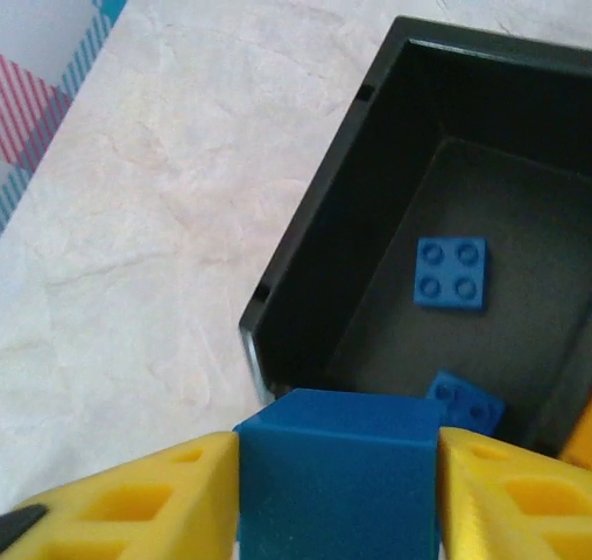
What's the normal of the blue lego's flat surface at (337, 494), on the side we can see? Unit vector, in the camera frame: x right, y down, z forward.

[-0.26, 0.01, -0.97]

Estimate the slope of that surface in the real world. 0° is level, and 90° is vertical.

19°

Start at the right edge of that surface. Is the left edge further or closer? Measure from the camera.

further

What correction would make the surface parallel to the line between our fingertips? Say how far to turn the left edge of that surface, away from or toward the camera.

turn it 10° toward the camera

